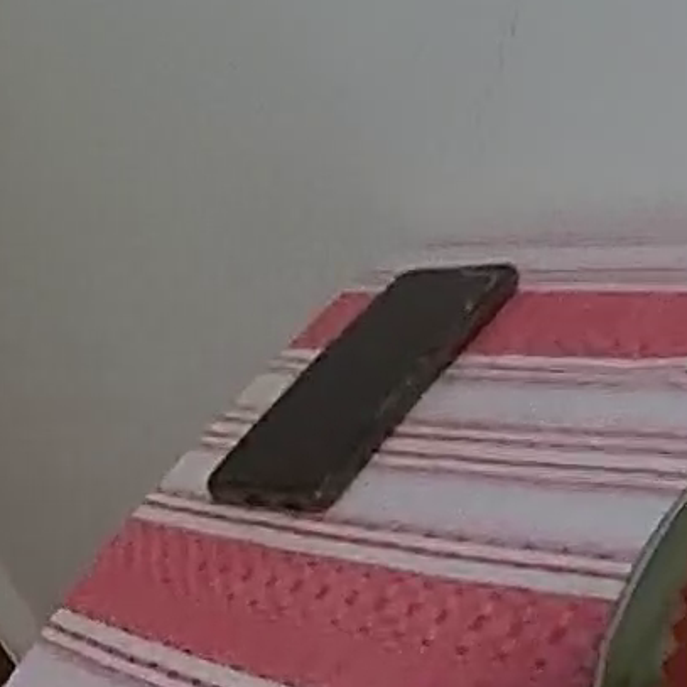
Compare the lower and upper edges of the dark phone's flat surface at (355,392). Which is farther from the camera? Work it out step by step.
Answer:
Normal (right, down, forward): [-0.37, -0.85, -0.38]
Result: Upper.
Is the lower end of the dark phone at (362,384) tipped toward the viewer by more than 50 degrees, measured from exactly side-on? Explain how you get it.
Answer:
Ends: lower (234,527); upper (501,248)
Axis, upper to lower (right, down, forward): [-0.62, 0.54, -0.58]
Result: No.
